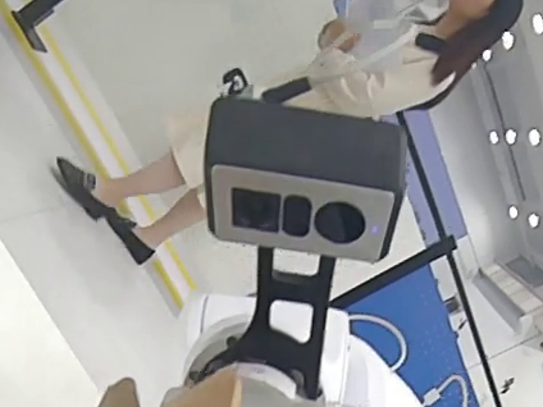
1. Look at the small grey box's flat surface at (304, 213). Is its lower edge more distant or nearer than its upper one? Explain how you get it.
Normal (right, down, forward): x=-0.11, y=0.67, z=-0.73
Result: more distant
